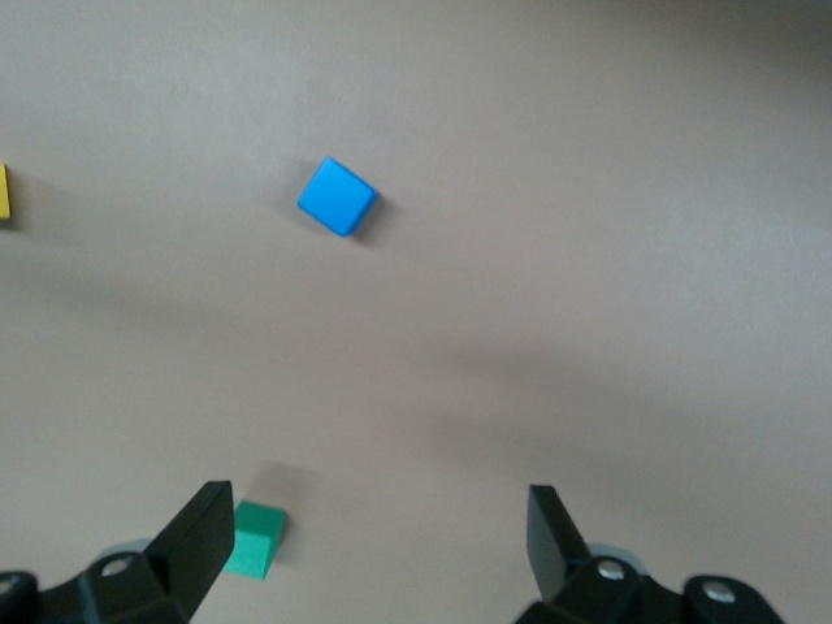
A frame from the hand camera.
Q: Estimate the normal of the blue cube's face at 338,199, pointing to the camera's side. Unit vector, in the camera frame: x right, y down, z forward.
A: (0.01, 0.20, -0.98)
